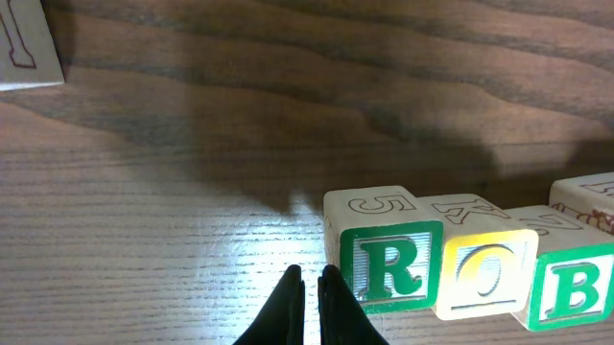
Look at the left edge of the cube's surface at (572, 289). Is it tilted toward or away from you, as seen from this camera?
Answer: toward
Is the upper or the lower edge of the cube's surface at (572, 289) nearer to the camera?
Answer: upper
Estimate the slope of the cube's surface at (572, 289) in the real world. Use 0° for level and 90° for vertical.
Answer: 3°
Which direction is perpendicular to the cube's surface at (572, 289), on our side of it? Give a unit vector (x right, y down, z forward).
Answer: x=0.12, y=0.24, z=-0.96
